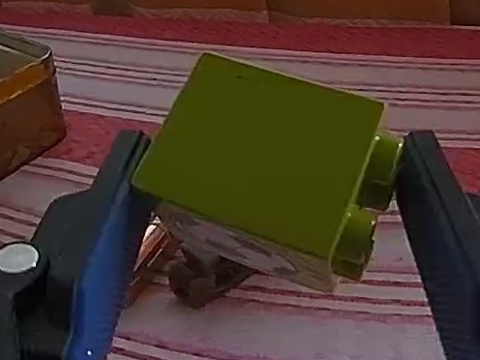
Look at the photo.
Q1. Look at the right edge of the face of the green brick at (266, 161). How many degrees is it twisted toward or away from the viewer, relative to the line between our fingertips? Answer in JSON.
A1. {"direction": "toward", "degrees": 8}

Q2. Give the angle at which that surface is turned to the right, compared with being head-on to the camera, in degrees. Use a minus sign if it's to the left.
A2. -8

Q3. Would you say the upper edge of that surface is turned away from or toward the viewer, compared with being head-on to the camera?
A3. Away.

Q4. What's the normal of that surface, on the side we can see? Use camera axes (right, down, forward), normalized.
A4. [-0.18, -0.33, -0.93]

